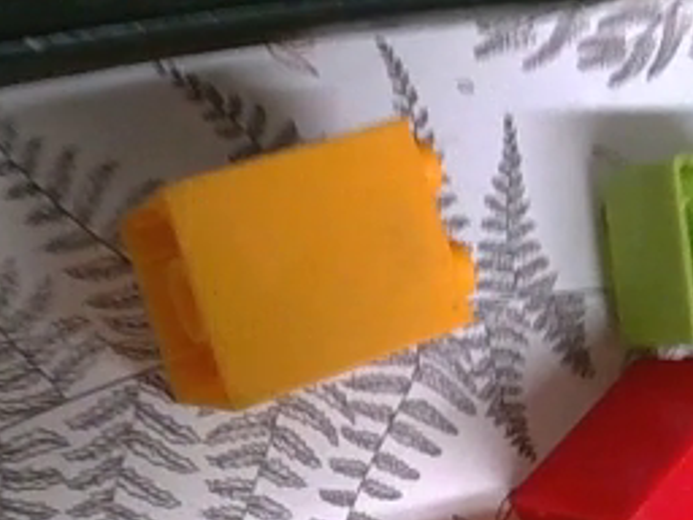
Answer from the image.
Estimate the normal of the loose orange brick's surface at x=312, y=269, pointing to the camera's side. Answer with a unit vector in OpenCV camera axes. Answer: x=0.38, y=-0.12, z=-0.92
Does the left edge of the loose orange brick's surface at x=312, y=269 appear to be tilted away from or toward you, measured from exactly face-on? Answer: toward
